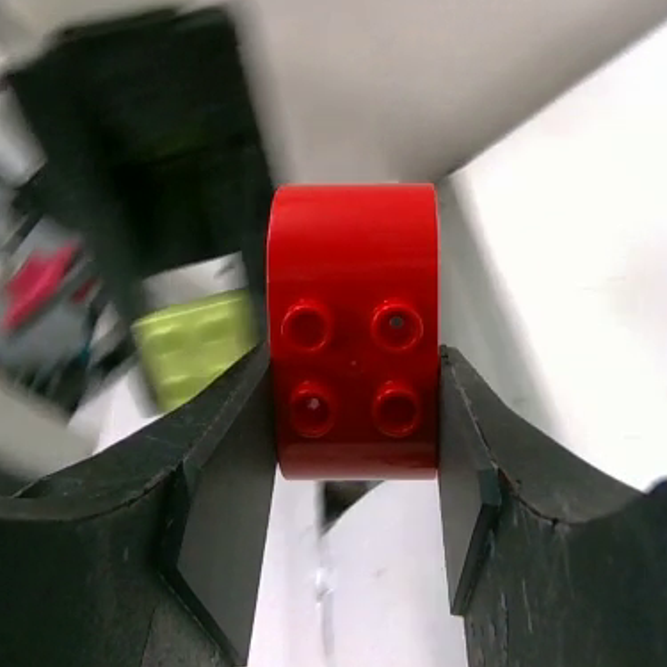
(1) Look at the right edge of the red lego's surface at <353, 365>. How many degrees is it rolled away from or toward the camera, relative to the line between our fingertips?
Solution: toward by 3°
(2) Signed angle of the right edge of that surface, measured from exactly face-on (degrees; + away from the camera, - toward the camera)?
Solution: -6
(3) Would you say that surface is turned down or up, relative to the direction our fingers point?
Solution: up
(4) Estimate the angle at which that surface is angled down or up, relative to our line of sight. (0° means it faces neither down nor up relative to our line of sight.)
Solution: down by 18°
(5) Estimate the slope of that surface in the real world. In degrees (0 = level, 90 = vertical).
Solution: 63°
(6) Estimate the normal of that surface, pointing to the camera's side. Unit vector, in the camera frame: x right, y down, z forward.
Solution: (-0.12, 0.26, -0.96)
